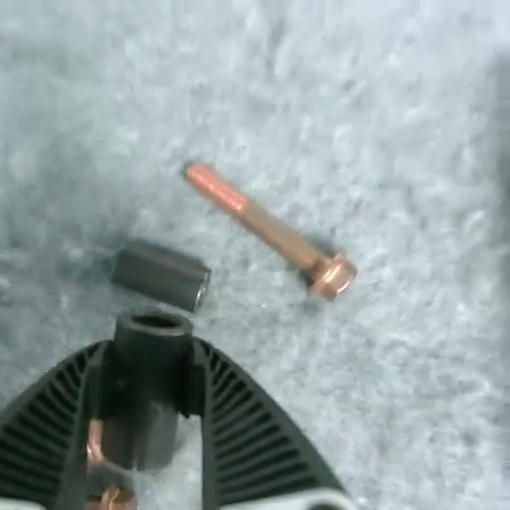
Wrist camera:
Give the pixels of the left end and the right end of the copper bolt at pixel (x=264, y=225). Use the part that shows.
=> (x=185, y=165) and (x=347, y=288)
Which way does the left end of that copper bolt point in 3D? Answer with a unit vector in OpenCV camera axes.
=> (-0.77, -0.62, 0.16)
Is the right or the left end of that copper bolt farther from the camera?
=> The left end.
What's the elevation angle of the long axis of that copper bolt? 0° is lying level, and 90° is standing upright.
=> 4 degrees.
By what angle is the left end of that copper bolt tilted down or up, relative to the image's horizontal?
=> Up by 37 degrees.
